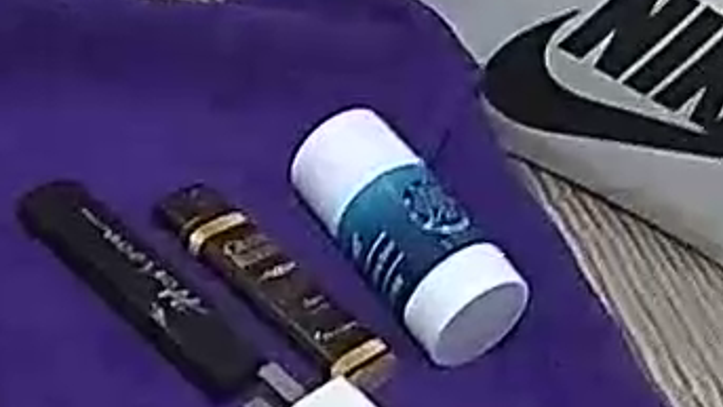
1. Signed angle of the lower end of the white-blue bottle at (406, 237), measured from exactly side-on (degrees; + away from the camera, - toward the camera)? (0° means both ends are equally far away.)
-27
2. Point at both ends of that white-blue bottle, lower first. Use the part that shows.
(495, 346) and (314, 131)
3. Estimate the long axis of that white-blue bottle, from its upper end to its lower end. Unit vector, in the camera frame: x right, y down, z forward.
(0.57, 0.66, -0.49)
